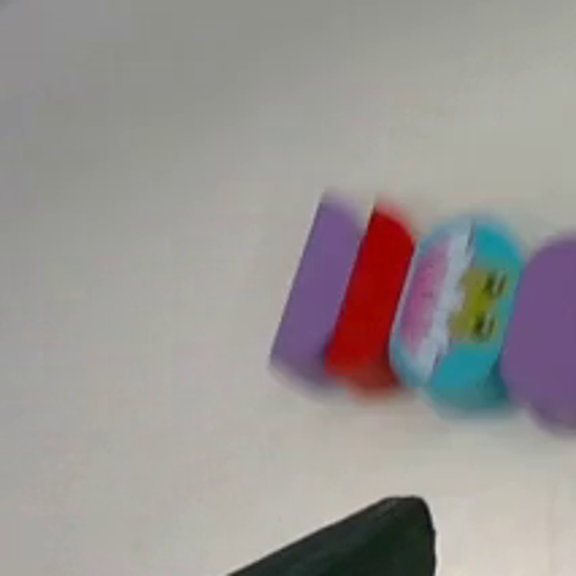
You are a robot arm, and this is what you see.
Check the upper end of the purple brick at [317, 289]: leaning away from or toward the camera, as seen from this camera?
away from the camera
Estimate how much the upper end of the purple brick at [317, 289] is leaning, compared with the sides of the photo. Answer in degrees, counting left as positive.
-18
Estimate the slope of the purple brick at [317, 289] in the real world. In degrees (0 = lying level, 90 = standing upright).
0 degrees
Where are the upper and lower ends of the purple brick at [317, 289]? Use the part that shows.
[345, 202] and [290, 376]
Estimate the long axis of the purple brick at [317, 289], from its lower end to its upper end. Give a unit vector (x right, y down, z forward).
(0.29, -0.91, 0.28)
